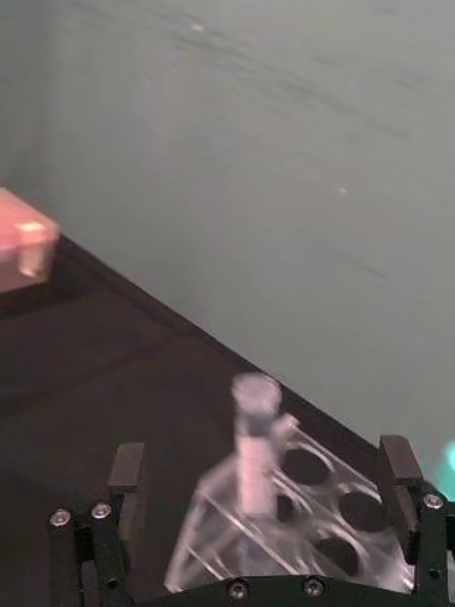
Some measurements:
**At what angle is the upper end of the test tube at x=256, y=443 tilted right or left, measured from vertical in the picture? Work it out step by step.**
Ends: upper x=257, y=373; lower x=255, y=517
Result: 1° right.

